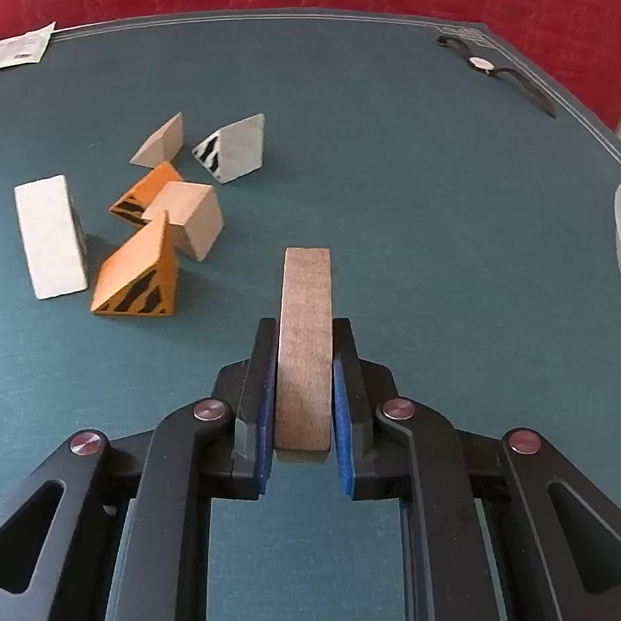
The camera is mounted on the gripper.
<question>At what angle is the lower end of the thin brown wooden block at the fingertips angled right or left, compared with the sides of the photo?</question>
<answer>Left by 2°</answer>
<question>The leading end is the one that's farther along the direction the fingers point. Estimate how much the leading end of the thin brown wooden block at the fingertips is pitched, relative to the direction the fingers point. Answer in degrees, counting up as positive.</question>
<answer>33</answer>
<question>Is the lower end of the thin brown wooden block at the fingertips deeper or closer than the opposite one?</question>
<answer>Closer</answer>
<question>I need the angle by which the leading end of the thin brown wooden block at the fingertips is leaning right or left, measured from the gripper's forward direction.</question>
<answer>Right by 3°</answer>
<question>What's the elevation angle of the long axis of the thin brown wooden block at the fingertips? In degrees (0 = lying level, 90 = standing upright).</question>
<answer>2°</answer>
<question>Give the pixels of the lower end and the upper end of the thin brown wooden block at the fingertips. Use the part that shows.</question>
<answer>(300, 461) and (310, 248)</answer>
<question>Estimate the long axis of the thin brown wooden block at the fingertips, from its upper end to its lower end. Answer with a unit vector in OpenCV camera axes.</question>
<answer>x=-0.03, y=0.87, z=-0.50</answer>
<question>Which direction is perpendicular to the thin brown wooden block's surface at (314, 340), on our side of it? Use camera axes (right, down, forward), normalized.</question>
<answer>x=0.11, y=-0.49, z=-0.86</answer>
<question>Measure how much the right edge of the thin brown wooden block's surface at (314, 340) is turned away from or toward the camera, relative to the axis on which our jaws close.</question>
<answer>Away by 5°</answer>
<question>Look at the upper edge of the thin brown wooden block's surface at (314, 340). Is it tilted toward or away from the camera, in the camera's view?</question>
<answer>Away</answer>
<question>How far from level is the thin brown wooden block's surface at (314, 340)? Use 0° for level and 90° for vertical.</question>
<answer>2°</answer>
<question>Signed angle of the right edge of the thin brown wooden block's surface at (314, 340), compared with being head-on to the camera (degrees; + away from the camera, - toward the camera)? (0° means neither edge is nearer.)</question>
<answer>7</answer>
